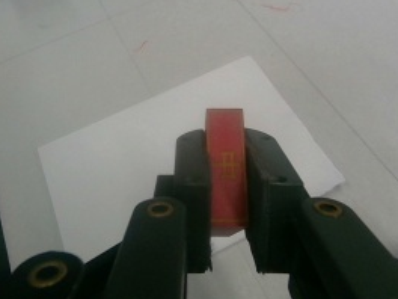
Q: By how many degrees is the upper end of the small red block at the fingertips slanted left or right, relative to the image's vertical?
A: 4° left.
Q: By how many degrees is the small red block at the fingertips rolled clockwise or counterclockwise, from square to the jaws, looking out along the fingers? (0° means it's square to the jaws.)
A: 2° counterclockwise.
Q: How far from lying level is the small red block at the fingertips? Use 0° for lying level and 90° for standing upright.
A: 2°.
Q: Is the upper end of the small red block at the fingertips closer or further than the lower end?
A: Further.
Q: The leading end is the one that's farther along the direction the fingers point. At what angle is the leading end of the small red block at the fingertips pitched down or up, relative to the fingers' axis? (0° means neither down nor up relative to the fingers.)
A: 46° up.
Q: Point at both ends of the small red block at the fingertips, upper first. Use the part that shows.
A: x=222, y=108 and x=232, y=234
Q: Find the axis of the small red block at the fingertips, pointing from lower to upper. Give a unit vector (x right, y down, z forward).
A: x=-0.04, y=-0.91, z=0.41
